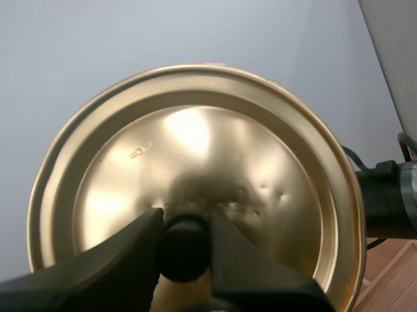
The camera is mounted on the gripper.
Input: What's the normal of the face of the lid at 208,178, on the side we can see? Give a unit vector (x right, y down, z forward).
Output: (-0.09, 0.01, -1.00)
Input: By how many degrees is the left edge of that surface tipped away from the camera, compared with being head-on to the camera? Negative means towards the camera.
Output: 5
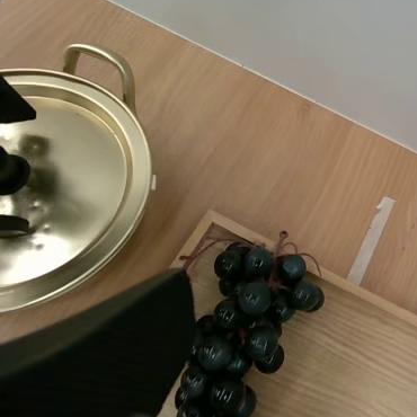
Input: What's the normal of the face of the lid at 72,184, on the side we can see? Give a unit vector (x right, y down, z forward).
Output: (-0.01, -0.39, -0.92)
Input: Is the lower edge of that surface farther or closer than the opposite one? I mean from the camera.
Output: Closer.
